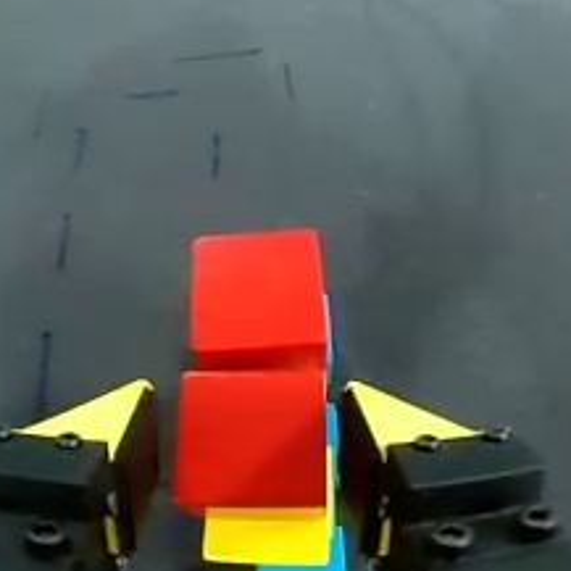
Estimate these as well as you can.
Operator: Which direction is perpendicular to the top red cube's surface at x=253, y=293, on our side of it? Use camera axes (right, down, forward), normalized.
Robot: x=-0.03, y=-0.49, z=-0.87
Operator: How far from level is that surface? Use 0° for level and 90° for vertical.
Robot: 1 degree
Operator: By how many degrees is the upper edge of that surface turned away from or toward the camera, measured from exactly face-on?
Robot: Away from the camera by 28 degrees
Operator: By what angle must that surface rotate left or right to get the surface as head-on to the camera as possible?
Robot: Turn it right by 5 degrees
